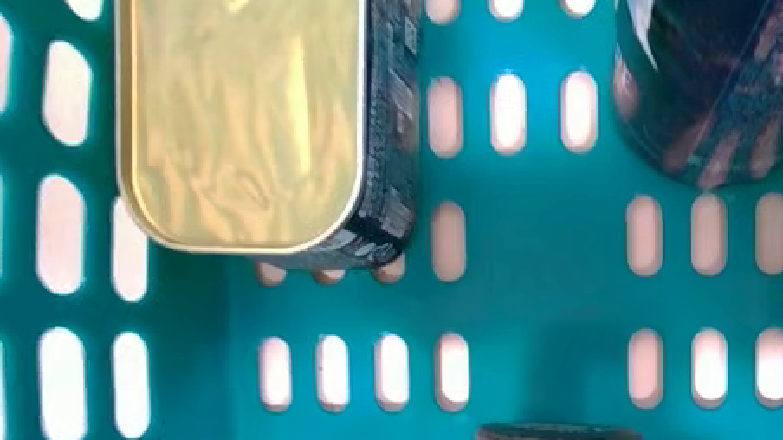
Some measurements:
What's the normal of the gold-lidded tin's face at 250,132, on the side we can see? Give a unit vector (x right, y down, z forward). x=-0.30, y=-0.21, z=-0.93
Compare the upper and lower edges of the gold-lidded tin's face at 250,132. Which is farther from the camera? upper
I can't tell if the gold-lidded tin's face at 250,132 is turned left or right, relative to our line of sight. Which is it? left
